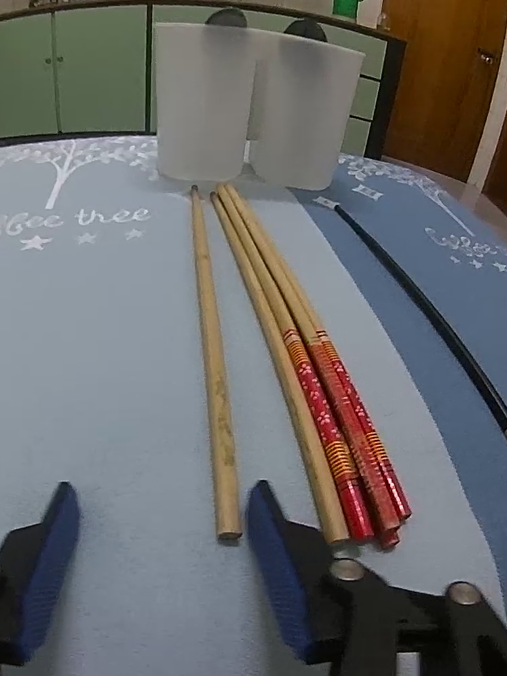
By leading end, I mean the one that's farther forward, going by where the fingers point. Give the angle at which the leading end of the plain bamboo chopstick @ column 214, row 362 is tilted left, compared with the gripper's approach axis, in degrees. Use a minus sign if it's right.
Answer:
-1
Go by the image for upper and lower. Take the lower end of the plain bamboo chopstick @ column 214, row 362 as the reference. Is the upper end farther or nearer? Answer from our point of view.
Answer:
farther
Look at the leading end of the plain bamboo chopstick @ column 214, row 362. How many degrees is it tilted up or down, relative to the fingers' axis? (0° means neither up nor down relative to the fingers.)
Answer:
up by 35 degrees
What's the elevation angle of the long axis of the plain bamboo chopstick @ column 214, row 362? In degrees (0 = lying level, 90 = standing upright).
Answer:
0 degrees
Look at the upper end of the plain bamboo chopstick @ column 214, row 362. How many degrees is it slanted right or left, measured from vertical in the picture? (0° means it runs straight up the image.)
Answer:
left by 6 degrees
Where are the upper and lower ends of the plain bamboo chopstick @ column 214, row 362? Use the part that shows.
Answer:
column 192, row 185 and column 228, row 540
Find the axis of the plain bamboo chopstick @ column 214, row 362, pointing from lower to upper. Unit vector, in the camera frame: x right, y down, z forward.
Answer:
x=-0.14, y=-0.69, z=0.71
